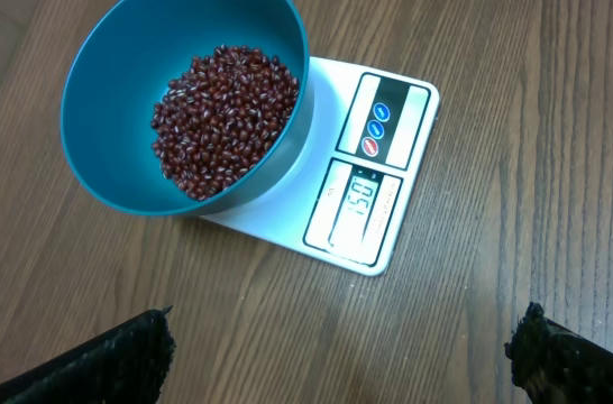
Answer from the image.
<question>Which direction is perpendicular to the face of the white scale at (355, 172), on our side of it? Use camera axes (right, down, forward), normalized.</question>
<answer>x=-0.24, y=-0.20, z=-0.95</answer>
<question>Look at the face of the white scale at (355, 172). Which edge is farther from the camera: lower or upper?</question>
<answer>Upper.</answer>
